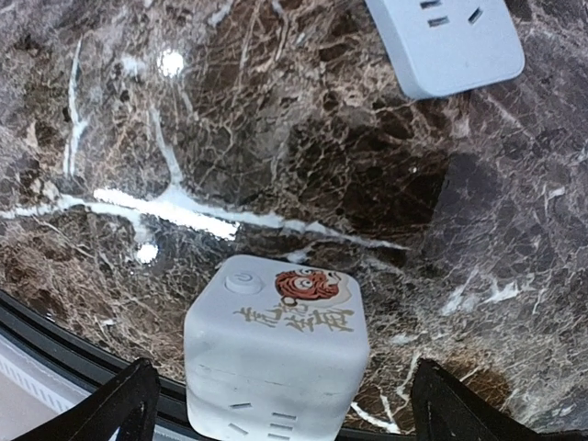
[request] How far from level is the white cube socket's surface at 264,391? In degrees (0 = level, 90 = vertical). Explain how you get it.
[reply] Normal (right, down, forward): [-0.10, 0.22, -0.97]
Up: [-0.10, 0.27, -0.96]
Result: 3 degrees
